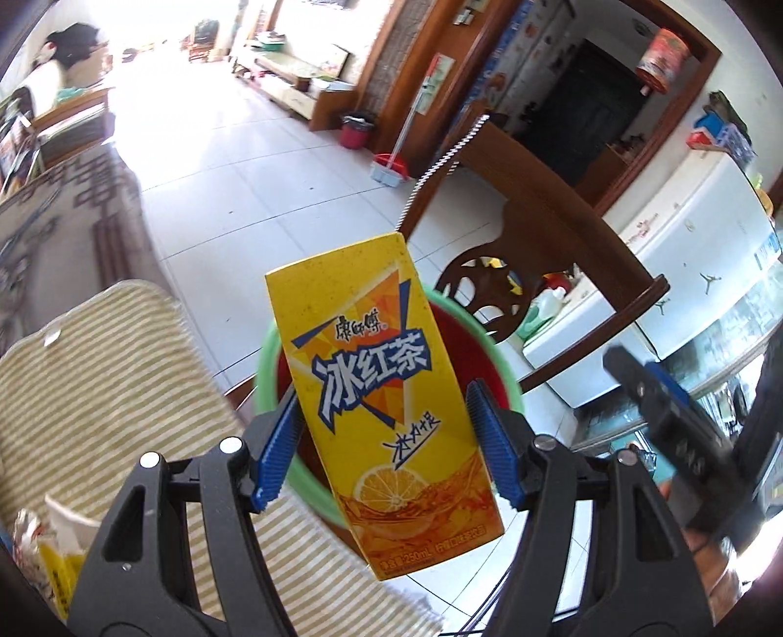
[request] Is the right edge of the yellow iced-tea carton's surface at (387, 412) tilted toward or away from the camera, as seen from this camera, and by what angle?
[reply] 4 degrees away
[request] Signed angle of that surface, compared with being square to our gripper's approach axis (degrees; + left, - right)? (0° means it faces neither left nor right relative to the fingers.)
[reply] -4
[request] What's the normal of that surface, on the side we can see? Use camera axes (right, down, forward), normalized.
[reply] (0.09, -0.18, -0.98)
